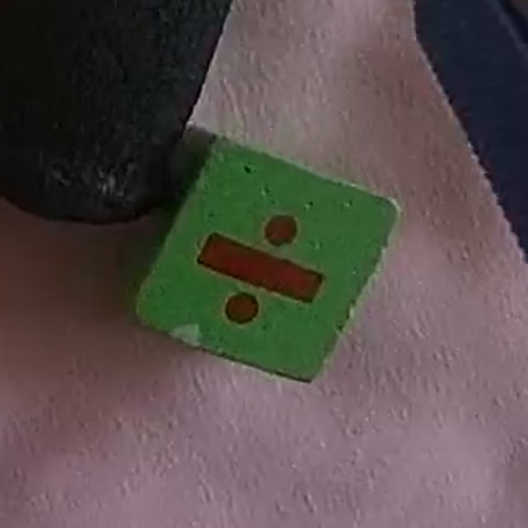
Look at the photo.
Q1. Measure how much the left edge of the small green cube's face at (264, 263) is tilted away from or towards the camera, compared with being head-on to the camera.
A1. 13° towards

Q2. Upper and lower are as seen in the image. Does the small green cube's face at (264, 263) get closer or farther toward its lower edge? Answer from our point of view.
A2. farther

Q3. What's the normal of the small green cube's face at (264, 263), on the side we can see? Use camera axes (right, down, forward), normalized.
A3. (0.22, 0.19, -0.96)

